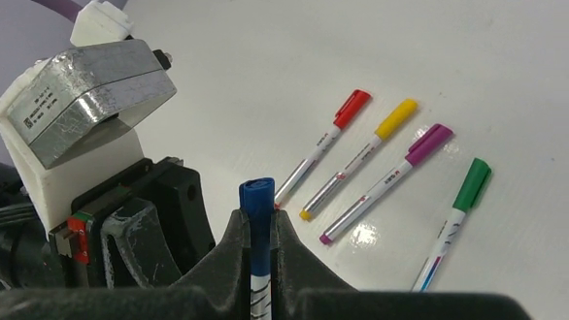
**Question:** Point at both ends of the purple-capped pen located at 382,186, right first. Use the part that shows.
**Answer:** 446,126 and 322,242

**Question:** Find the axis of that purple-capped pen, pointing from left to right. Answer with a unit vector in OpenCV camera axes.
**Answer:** x=0.69, y=-0.71, z=-0.15

